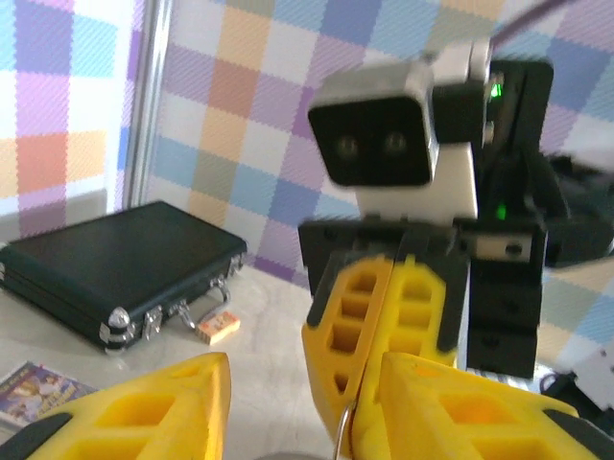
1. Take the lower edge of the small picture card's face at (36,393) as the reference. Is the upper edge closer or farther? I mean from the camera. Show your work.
Normal (right, down, forward): x=0.30, y=-0.87, z=-0.39
Result: farther
